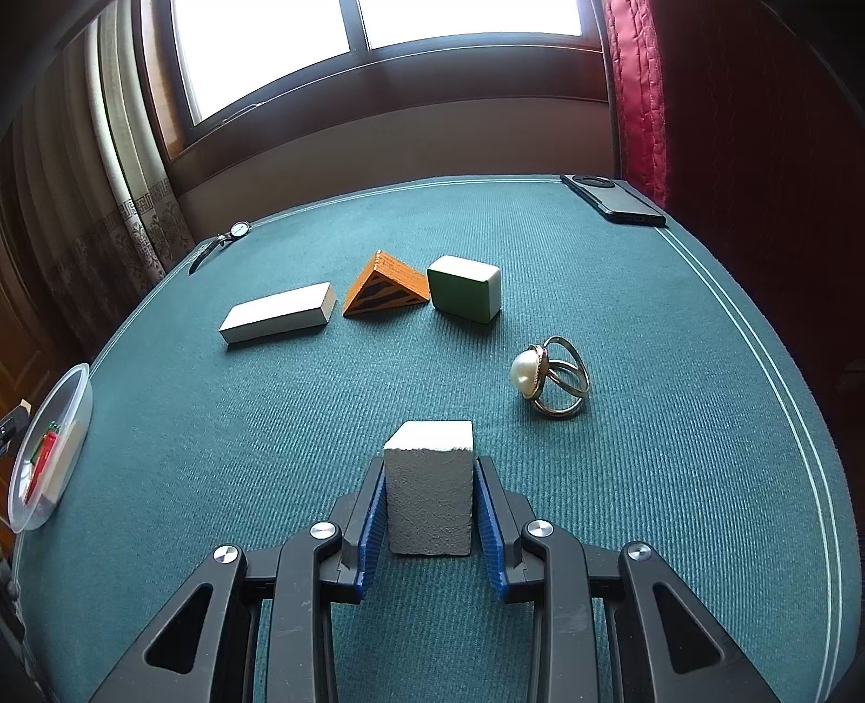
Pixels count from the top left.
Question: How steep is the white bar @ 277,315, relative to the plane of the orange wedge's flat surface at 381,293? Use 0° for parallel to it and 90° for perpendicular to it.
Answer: 0 deg.

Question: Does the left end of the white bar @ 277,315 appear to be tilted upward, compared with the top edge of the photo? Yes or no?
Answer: No.

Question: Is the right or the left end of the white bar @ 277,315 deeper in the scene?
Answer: The left end.

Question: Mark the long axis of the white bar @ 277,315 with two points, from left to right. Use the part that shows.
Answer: 219,331 and 336,300

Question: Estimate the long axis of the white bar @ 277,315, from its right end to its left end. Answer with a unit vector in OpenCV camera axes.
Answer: [-0.99, 0.15, 0.07]

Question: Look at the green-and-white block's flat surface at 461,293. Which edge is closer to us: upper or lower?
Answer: The upper edge.

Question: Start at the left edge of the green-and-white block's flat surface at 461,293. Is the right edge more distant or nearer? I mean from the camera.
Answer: Nearer.

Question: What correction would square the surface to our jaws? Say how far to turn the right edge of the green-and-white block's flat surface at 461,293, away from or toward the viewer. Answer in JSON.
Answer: {"turn": "away", "degrees": 34}

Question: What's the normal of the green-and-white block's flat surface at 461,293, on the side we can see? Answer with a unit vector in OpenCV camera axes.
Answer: [-0.56, 0.61, -0.57]

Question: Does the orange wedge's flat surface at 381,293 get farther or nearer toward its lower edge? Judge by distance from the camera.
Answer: Farther.

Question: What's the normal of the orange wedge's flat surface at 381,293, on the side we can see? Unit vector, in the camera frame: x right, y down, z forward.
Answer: [0.04, 0.66, -0.75]

